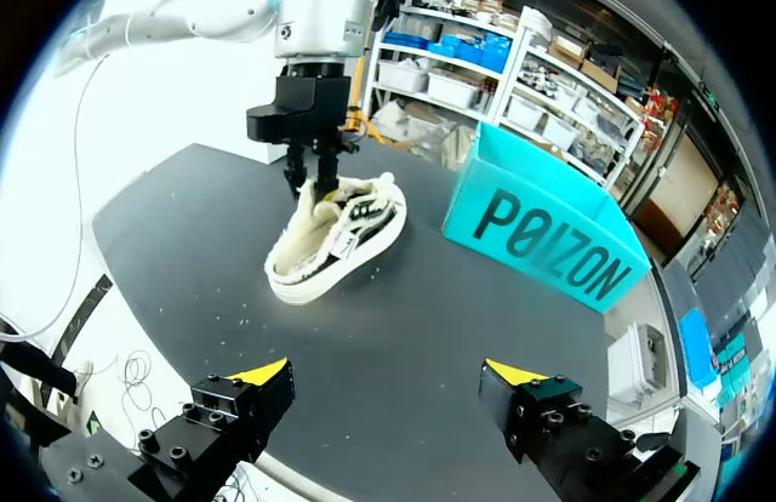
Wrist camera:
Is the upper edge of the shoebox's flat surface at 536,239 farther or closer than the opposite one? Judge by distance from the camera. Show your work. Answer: Normal (right, down, forward): [-0.36, 0.62, -0.70]
Result: closer
